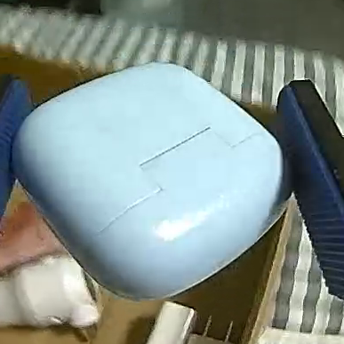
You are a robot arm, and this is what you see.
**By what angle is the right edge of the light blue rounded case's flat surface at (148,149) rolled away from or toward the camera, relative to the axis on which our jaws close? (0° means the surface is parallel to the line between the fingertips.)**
Away by 3°.

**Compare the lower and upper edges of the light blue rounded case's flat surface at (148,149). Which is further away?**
Upper.

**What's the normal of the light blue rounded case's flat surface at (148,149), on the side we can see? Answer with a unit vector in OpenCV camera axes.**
[0.08, -0.59, -0.80]

